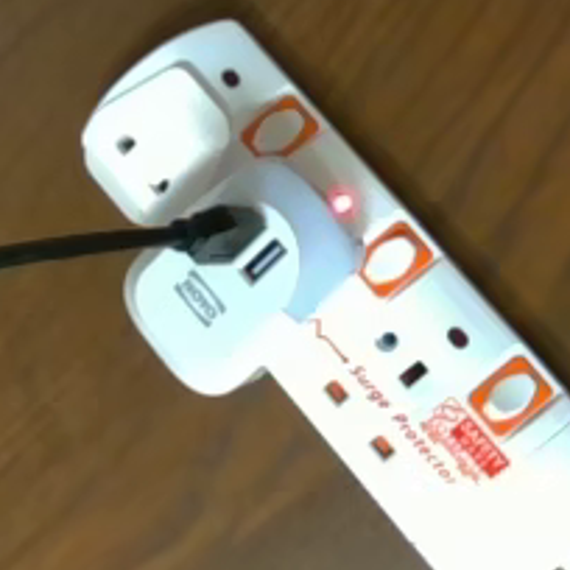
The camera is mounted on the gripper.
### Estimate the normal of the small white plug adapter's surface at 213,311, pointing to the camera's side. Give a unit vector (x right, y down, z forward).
[-0.31, 0.05, -0.95]

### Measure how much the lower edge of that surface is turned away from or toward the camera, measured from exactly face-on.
5° away

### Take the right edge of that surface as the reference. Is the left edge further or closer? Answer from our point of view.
further

